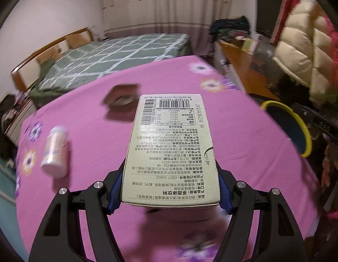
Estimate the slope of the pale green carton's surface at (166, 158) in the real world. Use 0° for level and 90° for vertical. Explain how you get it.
Normal (right, down, forward): (-0.02, -0.59, -0.81)
Up: (-0.01, -0.62, -0.78)
Result: 3°

